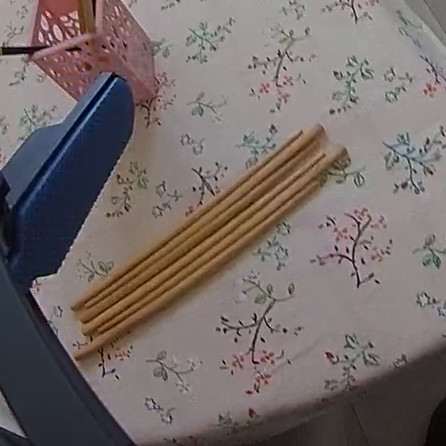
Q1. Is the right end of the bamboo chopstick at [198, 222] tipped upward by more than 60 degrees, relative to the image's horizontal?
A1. No

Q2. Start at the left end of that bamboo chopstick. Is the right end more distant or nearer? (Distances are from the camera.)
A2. Nearer

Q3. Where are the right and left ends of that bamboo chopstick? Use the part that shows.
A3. [318, 123] and [74, 310]

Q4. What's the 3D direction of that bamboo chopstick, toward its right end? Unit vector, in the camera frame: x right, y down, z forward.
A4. x=0.76, y=-0.64, z=-0.15

